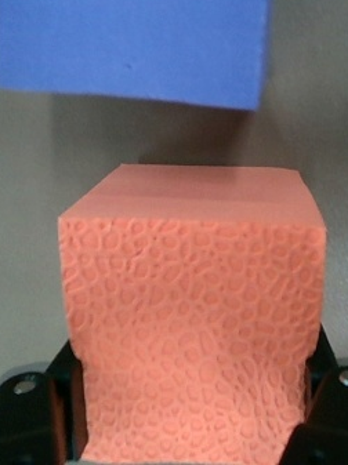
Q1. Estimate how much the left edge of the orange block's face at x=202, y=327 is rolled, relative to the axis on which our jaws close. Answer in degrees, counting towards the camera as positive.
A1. -2

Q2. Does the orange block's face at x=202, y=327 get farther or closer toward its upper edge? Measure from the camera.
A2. closer

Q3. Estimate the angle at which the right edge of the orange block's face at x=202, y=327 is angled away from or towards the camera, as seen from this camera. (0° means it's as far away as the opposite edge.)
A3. towards the camera by 5 degrees

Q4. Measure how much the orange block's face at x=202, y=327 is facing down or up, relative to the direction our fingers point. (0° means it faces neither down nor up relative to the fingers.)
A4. down by 2 degrees

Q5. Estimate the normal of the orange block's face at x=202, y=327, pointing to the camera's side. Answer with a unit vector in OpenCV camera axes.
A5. [-0.13, 0.31, -0.94]

